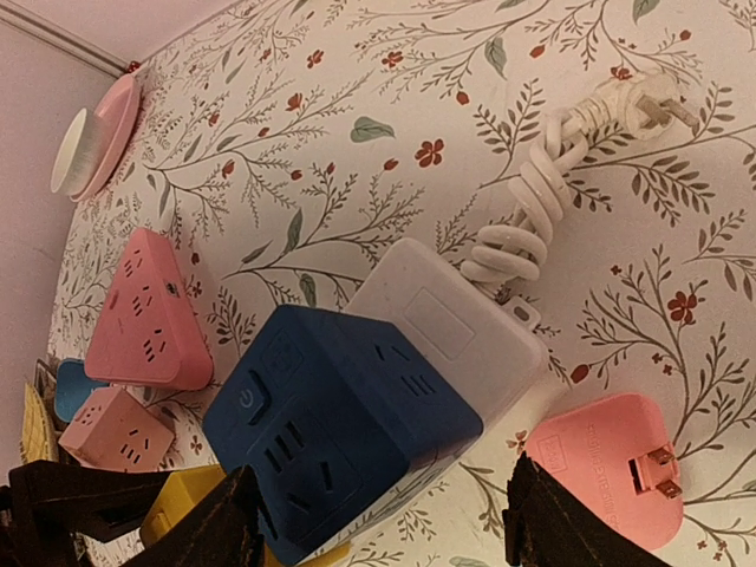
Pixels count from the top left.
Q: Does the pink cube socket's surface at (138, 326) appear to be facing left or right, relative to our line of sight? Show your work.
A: Normal (right, down, forward): (-0.36, -0.31, -0.88)
Result: left
